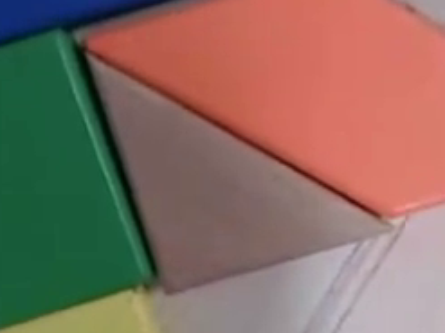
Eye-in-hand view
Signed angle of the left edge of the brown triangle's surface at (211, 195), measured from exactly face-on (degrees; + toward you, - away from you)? -2
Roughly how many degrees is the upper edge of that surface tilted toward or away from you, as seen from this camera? Toward by 8 degrees
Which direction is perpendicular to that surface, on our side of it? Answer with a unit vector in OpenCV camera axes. (-0.03, 0.10, -0.99)
